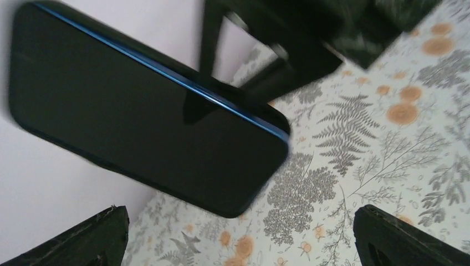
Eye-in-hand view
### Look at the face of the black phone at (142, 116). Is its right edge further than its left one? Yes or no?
no

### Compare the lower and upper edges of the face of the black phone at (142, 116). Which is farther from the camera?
lower

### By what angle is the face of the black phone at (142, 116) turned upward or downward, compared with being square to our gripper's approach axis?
5 degrees down

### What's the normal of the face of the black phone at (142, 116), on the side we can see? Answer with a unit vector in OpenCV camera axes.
[-0.09, 0.50, -0.86]

